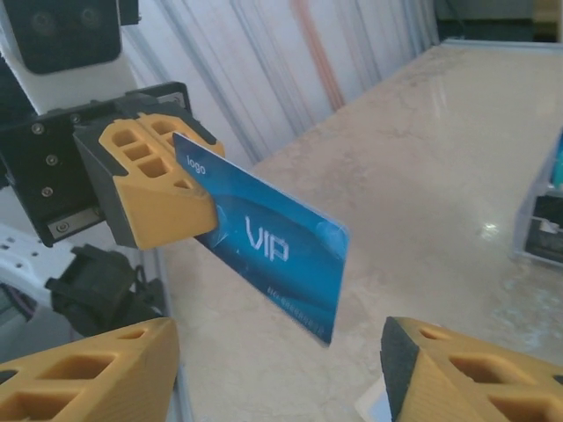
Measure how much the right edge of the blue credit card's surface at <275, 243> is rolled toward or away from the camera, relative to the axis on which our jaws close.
toward by 44 degrees

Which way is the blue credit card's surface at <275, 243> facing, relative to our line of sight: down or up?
down

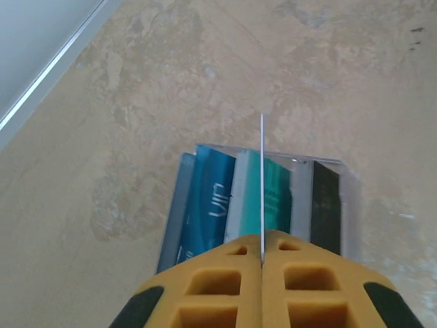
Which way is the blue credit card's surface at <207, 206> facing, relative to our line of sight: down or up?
up

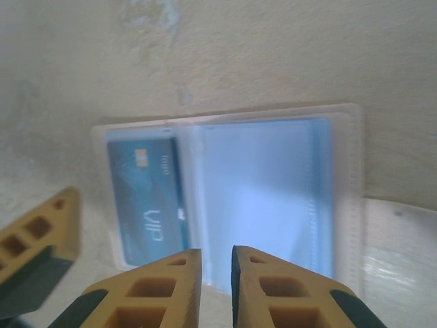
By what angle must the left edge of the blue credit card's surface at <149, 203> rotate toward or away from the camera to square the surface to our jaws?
turn it toward the camera by 27 degrees

